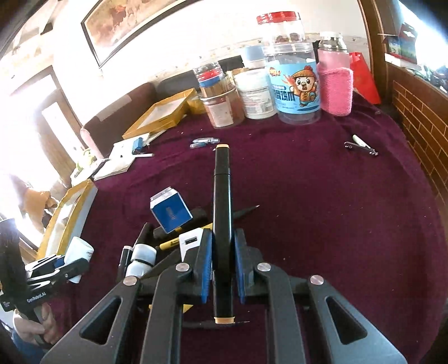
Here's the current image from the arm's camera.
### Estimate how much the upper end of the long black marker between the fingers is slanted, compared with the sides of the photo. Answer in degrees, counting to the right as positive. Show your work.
Ends: upper (222, 144); lower (223, 324)
Result: 0

